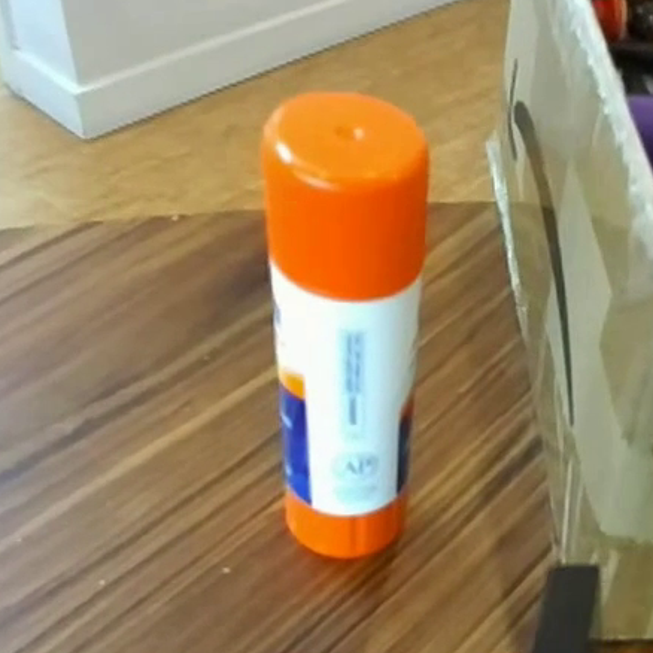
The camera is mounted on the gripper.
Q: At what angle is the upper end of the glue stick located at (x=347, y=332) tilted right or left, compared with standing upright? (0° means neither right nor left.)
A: 1° left.
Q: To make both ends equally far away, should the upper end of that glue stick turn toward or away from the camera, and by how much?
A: Turn it 44° away from the camera.
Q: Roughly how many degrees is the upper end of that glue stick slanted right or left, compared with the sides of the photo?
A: 0°.
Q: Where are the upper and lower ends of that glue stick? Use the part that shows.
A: (x=347, y=93) and (x=347, y=558)
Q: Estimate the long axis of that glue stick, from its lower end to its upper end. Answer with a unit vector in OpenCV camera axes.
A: (0.00, -0.74, -0.67)
